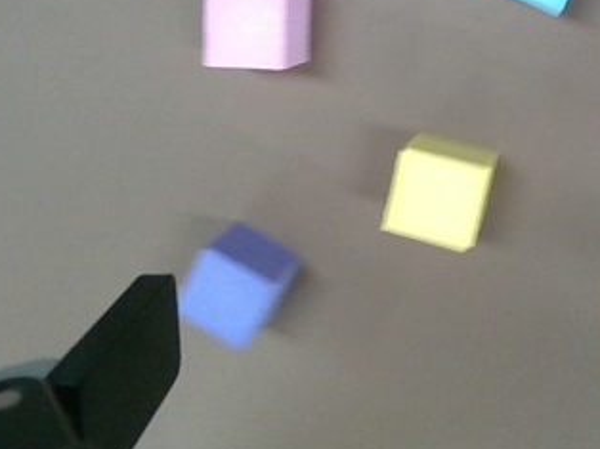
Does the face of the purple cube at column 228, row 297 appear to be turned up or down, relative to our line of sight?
down
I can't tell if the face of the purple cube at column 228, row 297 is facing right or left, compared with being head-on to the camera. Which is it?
left
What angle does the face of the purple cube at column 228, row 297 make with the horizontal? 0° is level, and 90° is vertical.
2 degrees
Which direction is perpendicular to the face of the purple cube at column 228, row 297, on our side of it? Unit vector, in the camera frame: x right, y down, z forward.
[-0.28, 0.29, -0.92]
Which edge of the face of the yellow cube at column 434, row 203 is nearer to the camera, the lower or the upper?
the upper edge
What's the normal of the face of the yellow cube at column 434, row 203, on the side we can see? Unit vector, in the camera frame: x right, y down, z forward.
[-0.30, 0.30, -0.91]
